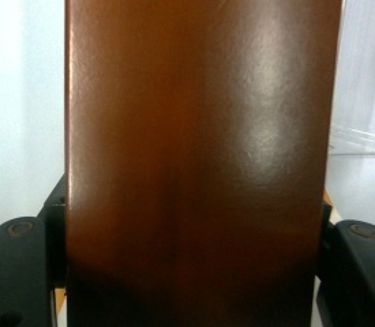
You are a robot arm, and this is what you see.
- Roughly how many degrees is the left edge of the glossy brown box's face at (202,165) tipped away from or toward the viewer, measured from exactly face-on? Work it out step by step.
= Normal (right, down, forward): (0.12, 0.14, -0.98)
Result: 9 deg toward.
